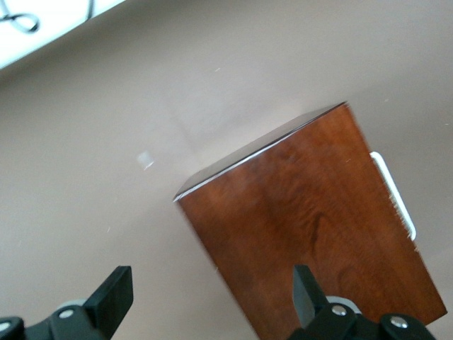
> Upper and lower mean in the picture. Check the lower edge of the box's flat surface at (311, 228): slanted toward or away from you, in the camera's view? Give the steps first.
Normal (right, down, forward): x=0.04, y=0.10, z=-0.99
Result: Away.
